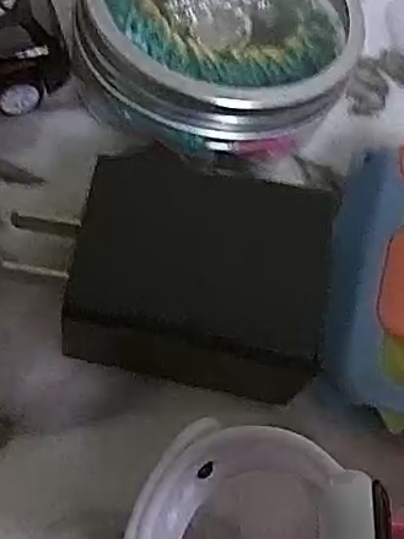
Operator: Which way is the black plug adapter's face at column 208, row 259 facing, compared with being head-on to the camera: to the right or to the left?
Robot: Right
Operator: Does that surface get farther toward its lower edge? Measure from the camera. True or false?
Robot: False
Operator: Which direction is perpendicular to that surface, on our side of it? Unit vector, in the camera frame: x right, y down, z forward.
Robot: (0.12, -0.42, -0.90)
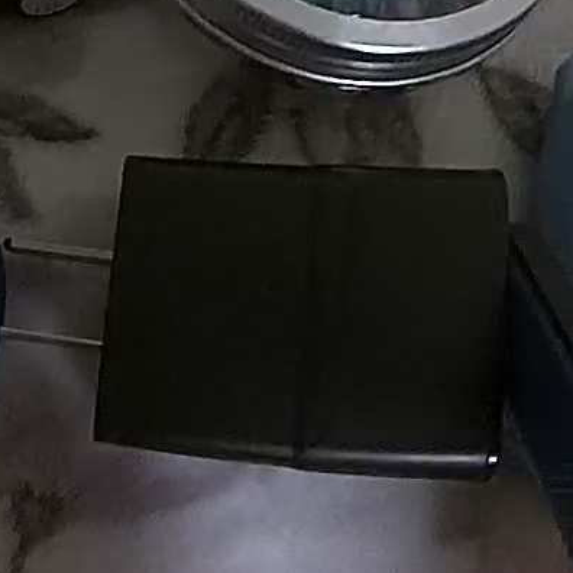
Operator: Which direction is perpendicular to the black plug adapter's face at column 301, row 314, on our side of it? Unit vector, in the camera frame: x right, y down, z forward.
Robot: (0.00, -0.08, -1.00)
